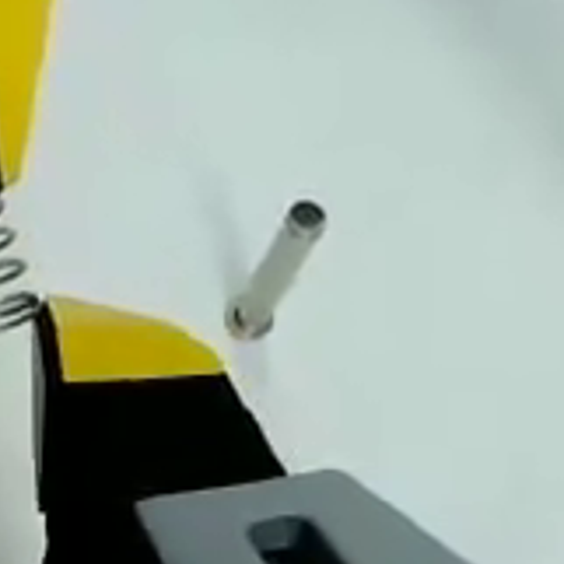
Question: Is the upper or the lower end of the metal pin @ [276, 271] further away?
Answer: lower

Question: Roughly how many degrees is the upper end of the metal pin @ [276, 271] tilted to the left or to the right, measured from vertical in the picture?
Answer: 30° right

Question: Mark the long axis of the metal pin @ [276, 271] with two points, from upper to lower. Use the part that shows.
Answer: [314, 203] and [236, 338]

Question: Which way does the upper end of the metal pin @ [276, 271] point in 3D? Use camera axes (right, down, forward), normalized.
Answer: [0.31, -0.54, -0.78]

